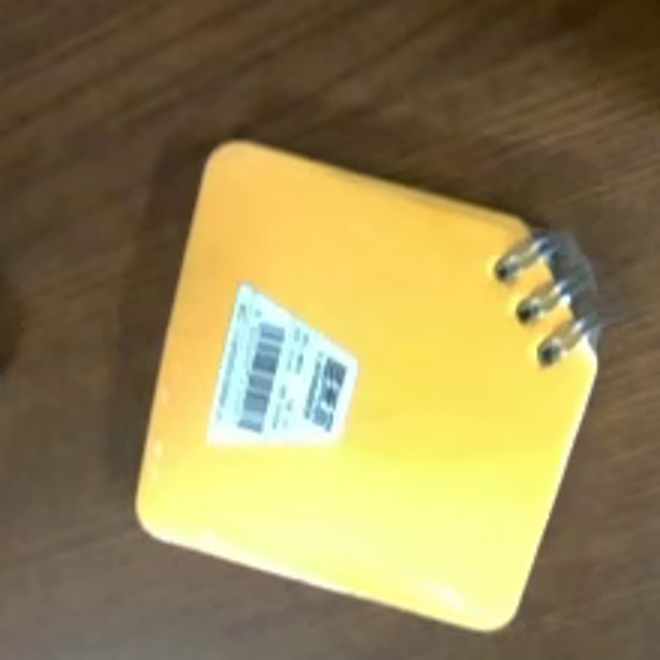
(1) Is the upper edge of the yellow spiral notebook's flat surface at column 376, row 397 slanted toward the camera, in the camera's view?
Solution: yes
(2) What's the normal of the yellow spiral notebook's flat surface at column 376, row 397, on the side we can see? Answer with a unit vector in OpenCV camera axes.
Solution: x=-0.17, y=0.11, z=-0.98
